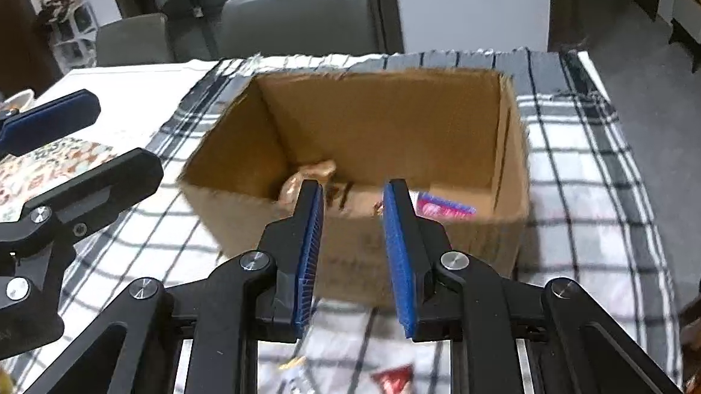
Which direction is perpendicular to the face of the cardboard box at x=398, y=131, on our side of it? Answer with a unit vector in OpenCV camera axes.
[-0.25, 0.77, -0.59]
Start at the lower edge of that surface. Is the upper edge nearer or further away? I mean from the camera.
Nearer.
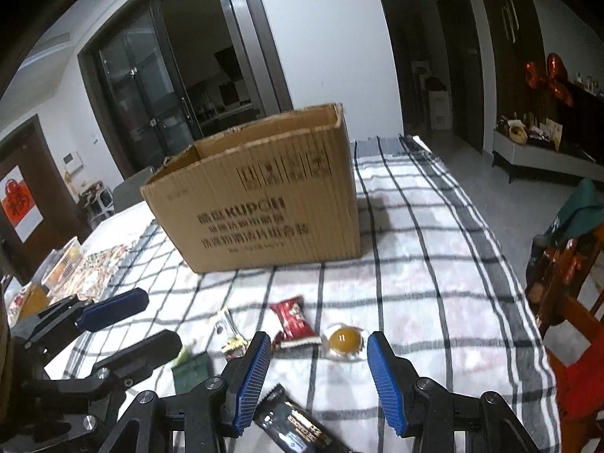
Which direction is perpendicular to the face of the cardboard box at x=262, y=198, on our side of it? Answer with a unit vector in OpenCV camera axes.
[-0.13, 0.62, -0.77]
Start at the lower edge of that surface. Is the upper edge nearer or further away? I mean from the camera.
Nearer.
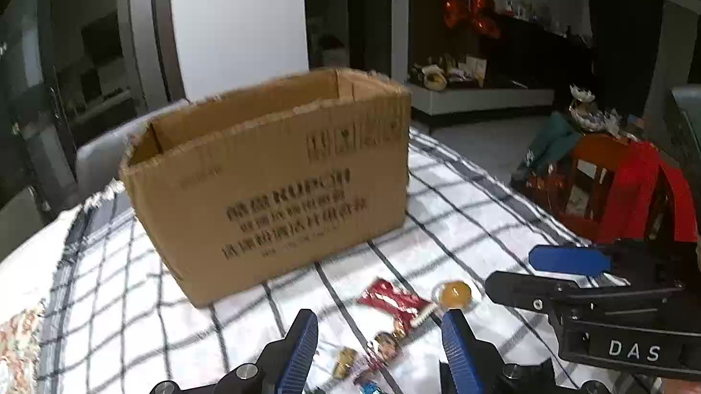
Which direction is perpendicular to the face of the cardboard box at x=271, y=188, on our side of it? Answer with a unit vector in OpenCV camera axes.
[0.44, 0.51, -0.74]
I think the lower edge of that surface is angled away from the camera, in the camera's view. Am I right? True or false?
True.
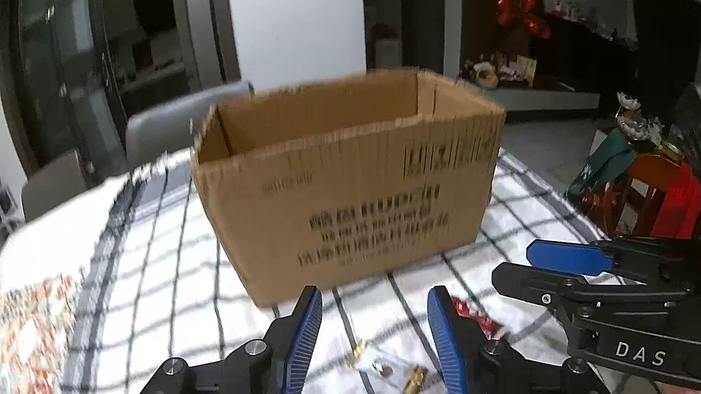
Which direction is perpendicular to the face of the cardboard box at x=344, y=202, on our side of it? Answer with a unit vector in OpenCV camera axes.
[0.29, 0.57, -0.77]
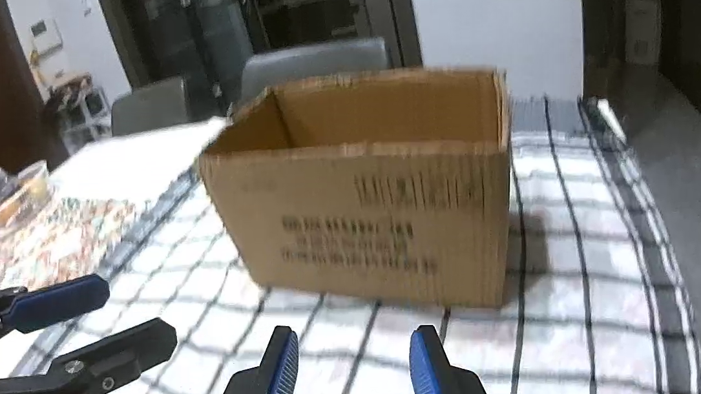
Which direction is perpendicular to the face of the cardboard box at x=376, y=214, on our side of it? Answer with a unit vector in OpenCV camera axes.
[-0.31, 0.61, -0.73]
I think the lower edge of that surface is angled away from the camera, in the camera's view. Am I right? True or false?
True.
